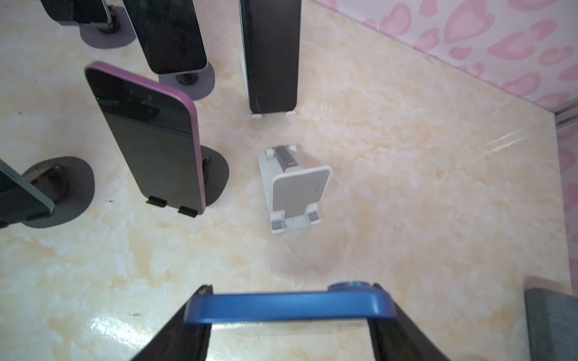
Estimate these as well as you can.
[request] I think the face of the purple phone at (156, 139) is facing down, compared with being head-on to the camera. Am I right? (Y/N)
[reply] Y
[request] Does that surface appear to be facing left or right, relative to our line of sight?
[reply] left
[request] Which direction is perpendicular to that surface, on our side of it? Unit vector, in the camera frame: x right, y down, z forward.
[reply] (-0.18, 0.74, -0.64)
